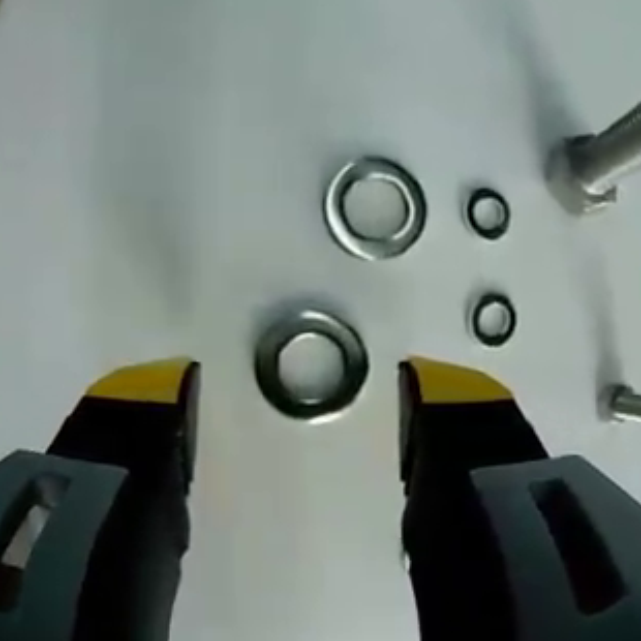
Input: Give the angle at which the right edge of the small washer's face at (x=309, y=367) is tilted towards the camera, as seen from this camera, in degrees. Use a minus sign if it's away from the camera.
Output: -2
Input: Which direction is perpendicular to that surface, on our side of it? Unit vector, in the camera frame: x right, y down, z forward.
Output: (0.06, 0.00, -1.00)
